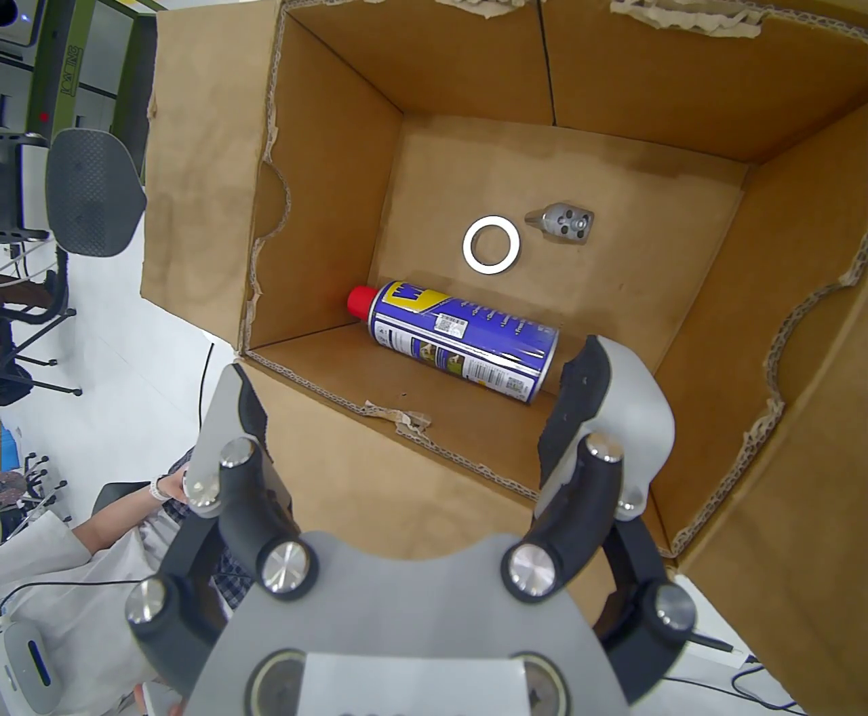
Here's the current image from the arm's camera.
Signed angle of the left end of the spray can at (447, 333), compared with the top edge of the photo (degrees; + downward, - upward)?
-21
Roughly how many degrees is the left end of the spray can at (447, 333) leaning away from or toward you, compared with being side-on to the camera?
Away from me by 18°
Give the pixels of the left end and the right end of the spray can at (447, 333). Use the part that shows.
(349, 295) and (547, 372)
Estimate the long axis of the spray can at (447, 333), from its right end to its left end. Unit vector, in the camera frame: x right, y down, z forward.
[-0.88, -0.37, 0.29]
